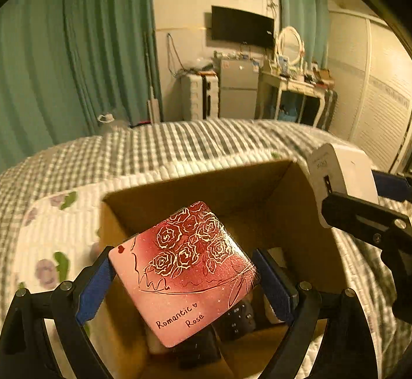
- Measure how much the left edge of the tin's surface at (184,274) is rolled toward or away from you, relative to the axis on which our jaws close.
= Toward by 3°
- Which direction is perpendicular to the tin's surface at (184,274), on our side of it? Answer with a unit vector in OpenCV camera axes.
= (0.18, -0.49, -0.85)
